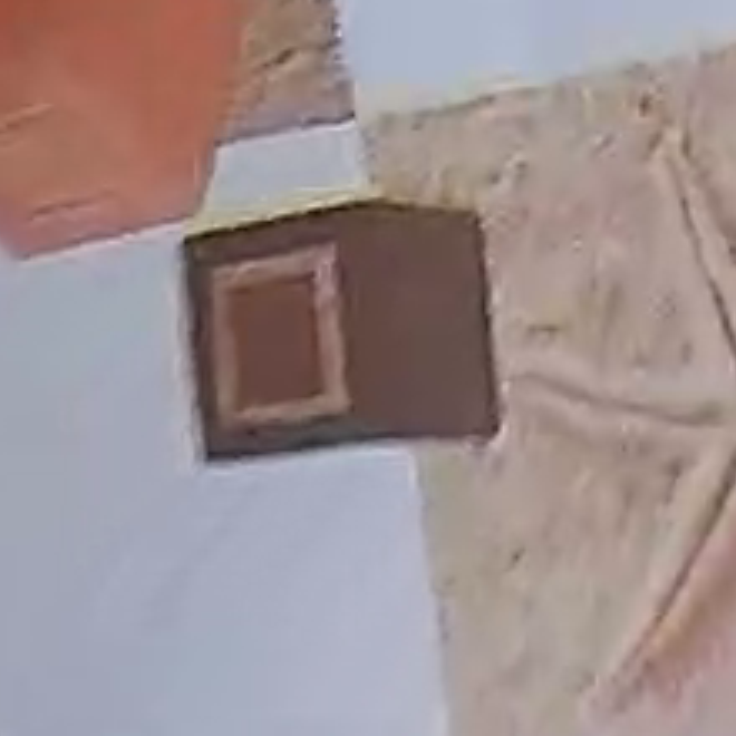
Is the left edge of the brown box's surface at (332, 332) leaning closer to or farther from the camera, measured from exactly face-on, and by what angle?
7 deg closer to the camera
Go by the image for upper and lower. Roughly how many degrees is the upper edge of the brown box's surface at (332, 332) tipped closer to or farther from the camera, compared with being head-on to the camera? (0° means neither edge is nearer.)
5 deg closer to the camera
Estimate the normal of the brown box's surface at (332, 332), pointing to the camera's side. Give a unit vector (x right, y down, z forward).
x=0.13, y=0.10, z=-0.99
